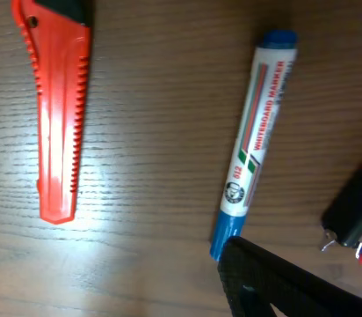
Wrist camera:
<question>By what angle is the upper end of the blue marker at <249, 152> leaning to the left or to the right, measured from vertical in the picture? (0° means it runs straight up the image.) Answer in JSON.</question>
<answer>{"direction": "right", "degrees": 16}</answer>
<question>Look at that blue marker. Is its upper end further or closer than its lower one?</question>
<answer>Closer.</answer>
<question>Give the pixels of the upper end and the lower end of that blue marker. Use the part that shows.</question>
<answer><283, 31> and <219, 261></answer>
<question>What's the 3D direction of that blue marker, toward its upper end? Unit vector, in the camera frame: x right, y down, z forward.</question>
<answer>[0.13, -0.89, -0.44]</answer>
